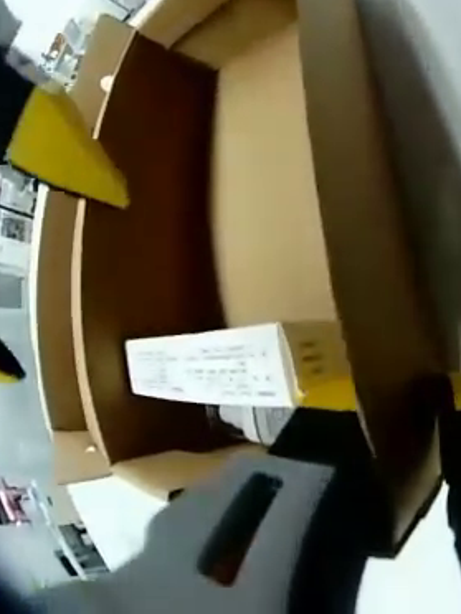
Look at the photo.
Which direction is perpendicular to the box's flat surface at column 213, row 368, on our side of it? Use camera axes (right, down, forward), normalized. [-0.73, -0.04, -0.68]
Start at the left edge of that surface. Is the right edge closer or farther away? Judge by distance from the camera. Closer.
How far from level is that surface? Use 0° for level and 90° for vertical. 1 degree.
